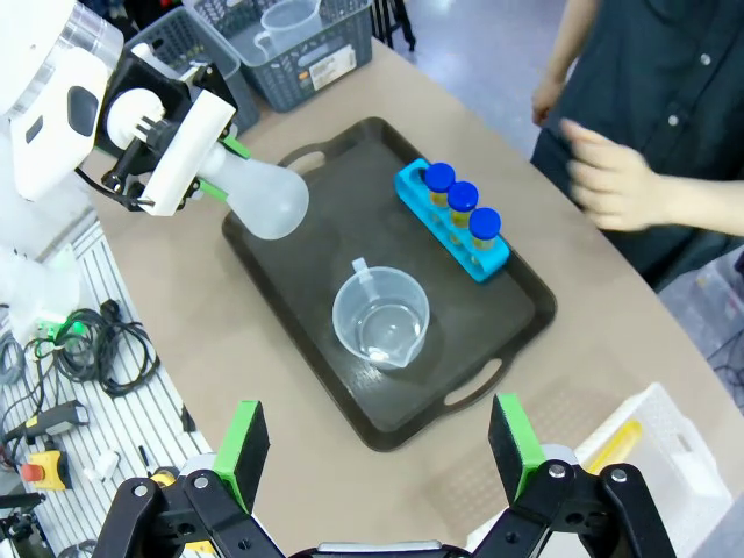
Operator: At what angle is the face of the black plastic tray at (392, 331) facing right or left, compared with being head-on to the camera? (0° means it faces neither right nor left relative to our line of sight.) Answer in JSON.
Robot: {"direction": "left", "degrees": 5}
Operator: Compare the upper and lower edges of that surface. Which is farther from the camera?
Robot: Upper.
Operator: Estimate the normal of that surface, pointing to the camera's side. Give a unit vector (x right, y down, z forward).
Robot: (-0.13, -0.31, -0.94)
